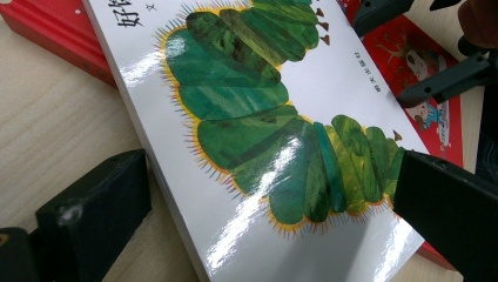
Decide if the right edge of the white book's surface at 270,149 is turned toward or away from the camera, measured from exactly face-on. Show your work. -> Normal (right, down, forward): [0.39, -0.33, -0.86]
Result: Away
